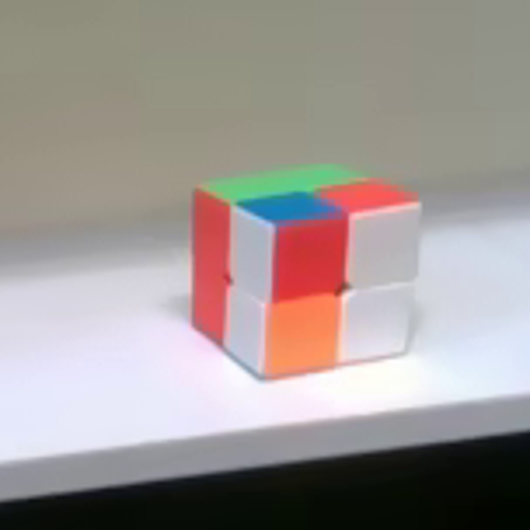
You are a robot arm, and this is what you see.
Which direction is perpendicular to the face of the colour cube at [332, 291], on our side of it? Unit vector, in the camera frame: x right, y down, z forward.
(0.46, 0.36, -0.81)
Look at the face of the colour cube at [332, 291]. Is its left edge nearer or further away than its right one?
nearer
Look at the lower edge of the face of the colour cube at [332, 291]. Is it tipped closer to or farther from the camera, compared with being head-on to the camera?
farther
